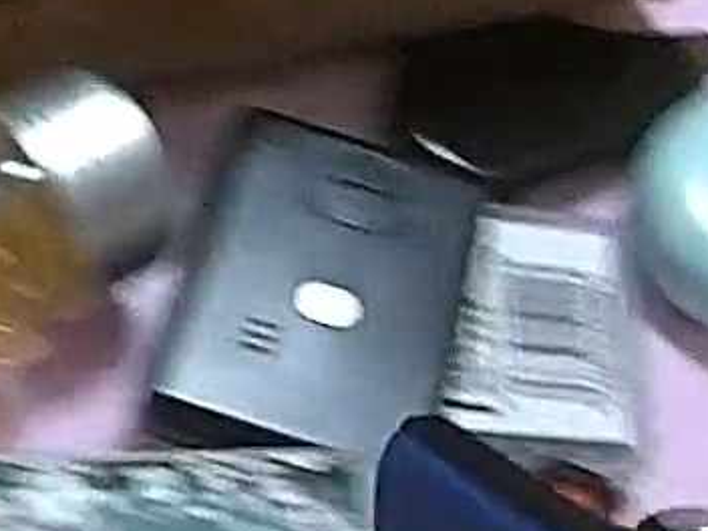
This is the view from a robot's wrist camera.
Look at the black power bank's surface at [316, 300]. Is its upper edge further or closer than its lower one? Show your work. Normal (right, down, forward): (0.26, -0.53, -0.81)
Result: further
